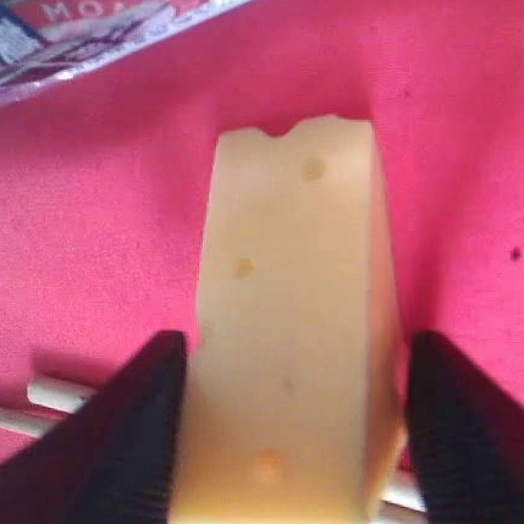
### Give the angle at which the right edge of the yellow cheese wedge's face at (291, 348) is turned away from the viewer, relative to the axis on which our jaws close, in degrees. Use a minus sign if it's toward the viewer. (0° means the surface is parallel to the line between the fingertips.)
-20

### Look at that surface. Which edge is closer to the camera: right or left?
right

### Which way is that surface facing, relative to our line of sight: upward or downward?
up

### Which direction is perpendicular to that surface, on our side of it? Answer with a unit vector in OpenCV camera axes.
x=-0.37, y=-0.27, z=-0.89

